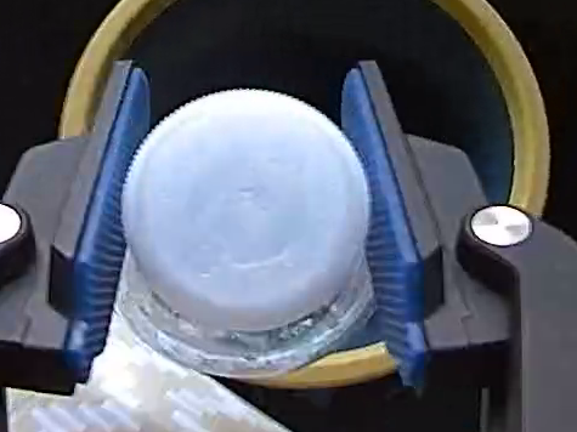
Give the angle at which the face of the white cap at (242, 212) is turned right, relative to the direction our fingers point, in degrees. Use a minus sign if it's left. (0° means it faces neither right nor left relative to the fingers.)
-4
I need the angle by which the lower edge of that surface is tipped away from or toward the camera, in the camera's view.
2 degrees toward.
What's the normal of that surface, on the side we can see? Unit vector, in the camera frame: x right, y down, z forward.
x=0.03, y=-0.04, z=-1.00
